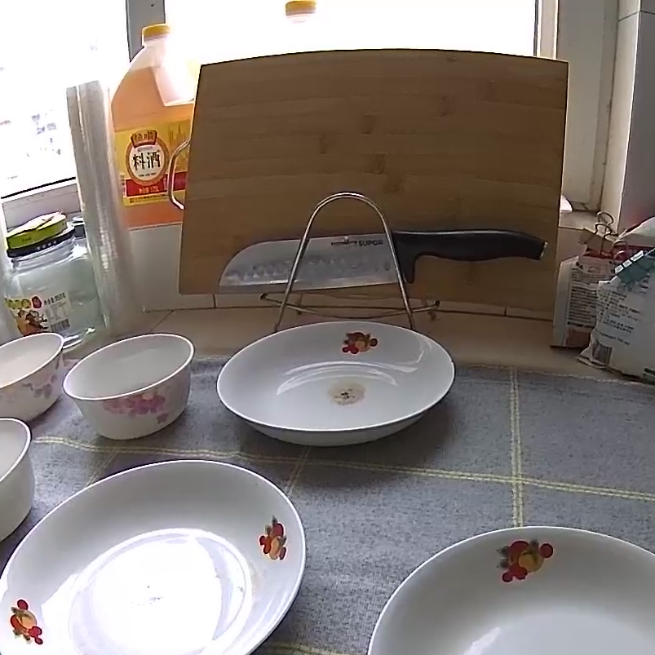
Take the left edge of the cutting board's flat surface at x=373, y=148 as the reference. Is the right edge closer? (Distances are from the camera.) yes
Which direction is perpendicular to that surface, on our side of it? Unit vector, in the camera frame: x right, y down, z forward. [-0.25, 0.01, -0.97]
